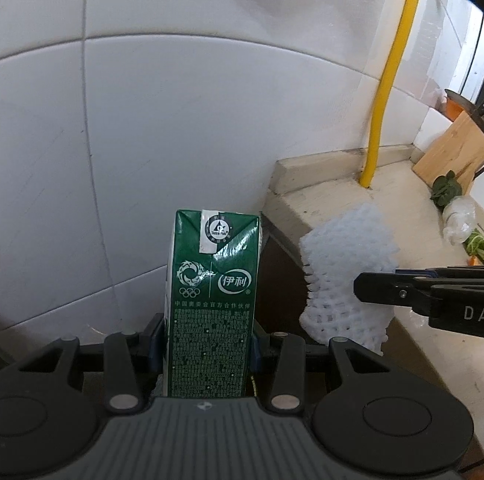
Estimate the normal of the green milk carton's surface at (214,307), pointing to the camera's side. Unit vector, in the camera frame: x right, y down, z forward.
[0.17, -0.10, -0.98]
